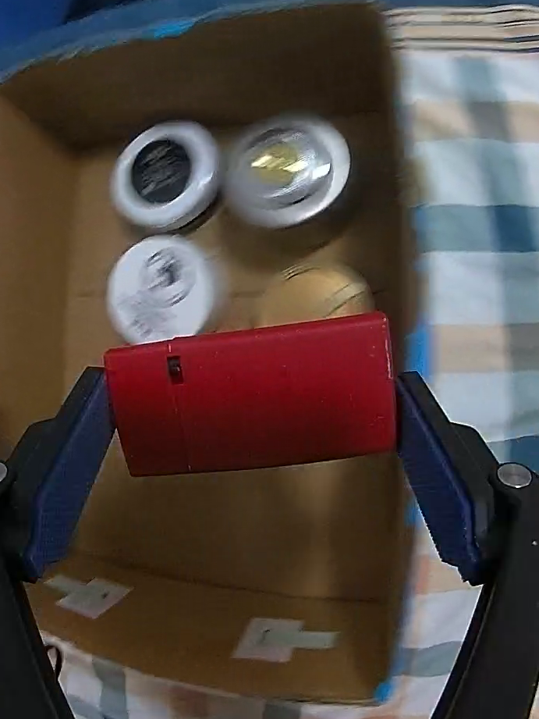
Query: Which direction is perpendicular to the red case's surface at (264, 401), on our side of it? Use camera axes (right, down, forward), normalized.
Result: (-0.03, 0.18, -0.98)
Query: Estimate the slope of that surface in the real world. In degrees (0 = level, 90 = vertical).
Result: 15 degrees
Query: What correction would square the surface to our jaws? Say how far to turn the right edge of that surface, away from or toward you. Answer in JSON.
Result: {"turn": "away", "degrees": 5}
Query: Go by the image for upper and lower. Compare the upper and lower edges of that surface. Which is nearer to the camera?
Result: upper
